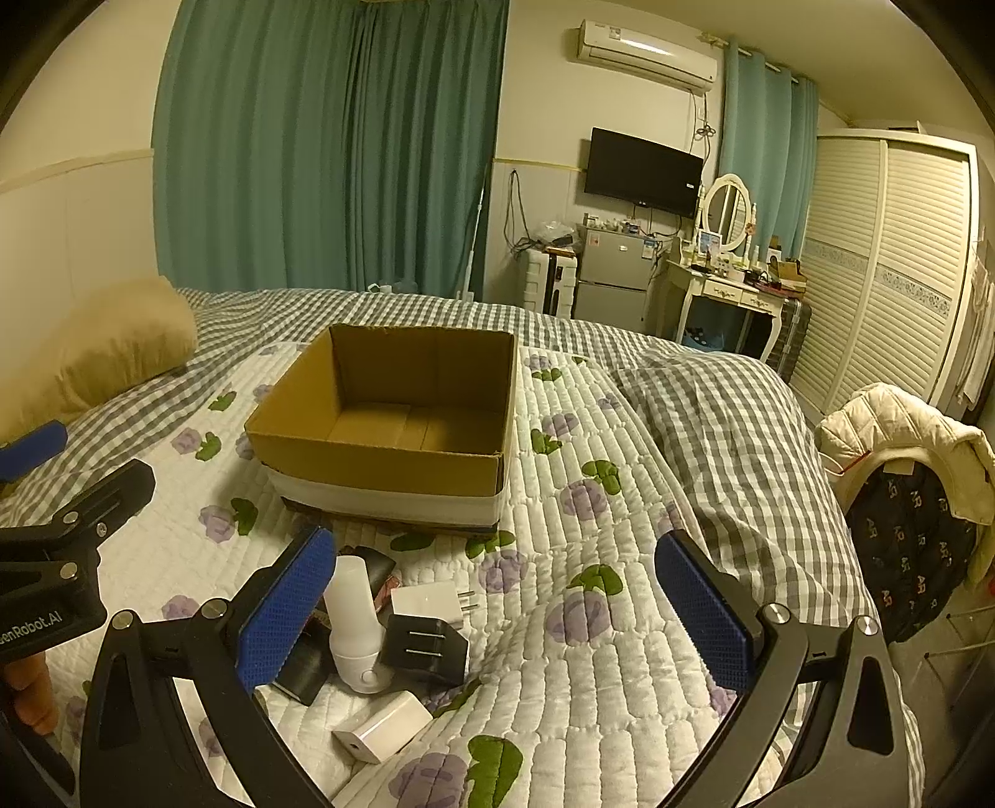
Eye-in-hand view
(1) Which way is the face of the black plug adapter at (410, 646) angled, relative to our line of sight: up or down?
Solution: Up.
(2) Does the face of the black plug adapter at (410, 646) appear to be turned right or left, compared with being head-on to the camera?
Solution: Left.
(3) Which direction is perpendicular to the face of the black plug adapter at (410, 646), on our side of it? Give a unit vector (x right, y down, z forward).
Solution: x=-0.21, y=-0.74, z=-0.63
